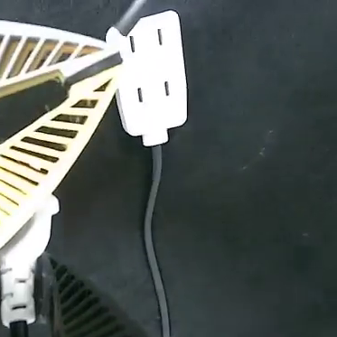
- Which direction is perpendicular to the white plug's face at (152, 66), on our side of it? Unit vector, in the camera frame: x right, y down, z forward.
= (0.22, 0.19, -0.96)
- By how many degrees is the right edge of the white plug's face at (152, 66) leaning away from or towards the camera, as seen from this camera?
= 10° away
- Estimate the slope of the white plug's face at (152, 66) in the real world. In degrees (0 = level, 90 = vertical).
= 6°
